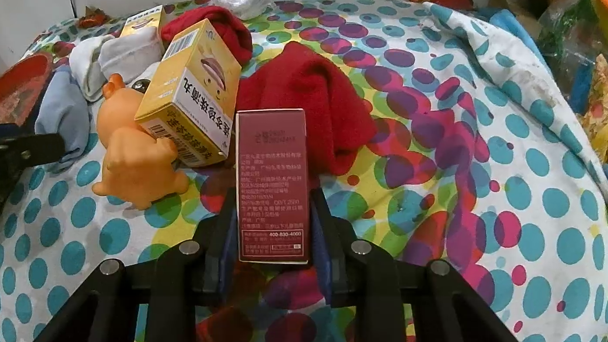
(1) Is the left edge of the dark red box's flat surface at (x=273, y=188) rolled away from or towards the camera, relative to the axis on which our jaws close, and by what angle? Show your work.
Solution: Normal (right, down, forward): [0.04, 0.05, -1.00]
Line between the fingertips: [0.99, -0.01, 0.11]
Result: 4 degrees away from the camera
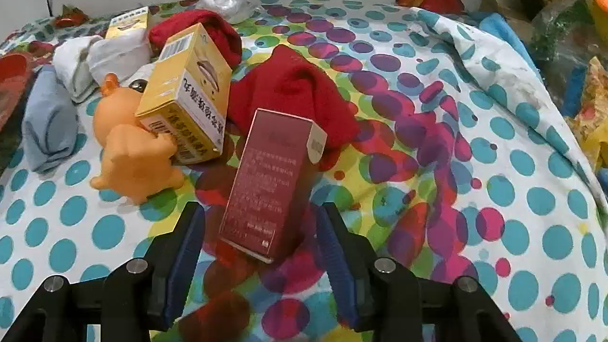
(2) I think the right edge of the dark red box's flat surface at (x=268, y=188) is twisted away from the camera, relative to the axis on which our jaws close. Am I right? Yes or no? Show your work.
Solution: Normal (right, down, forward): [-0.20, -0.09, -0.98]
Line between the fingertips: [0.99, -0.01, 0.15]
Result: no
